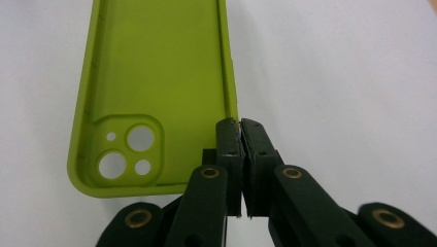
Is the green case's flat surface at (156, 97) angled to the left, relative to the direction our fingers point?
No.
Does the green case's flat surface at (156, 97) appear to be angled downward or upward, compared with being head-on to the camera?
Upward.
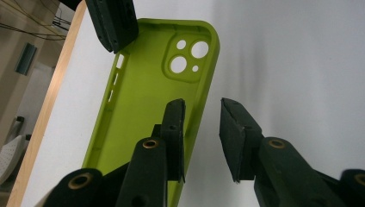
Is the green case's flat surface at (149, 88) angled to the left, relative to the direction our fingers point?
Yes.
